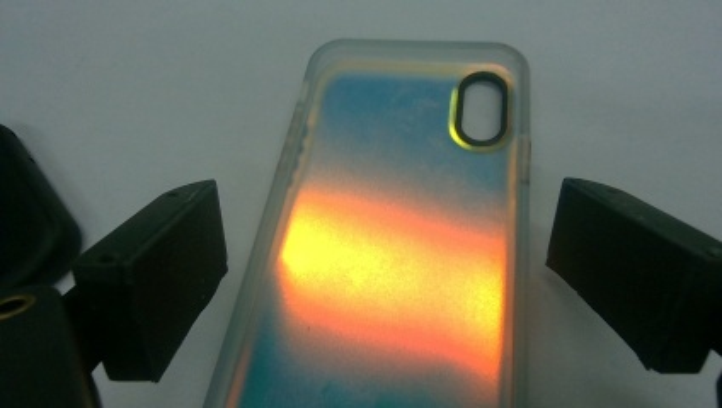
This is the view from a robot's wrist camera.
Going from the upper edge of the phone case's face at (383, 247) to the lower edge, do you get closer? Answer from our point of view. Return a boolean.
true

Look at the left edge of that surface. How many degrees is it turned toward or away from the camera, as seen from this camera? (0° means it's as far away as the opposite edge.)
away by 3 deg

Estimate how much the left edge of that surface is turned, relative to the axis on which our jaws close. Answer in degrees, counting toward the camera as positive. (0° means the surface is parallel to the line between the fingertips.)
-7

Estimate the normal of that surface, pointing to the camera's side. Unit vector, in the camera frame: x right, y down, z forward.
[-0.11, -0.43, -0.90]

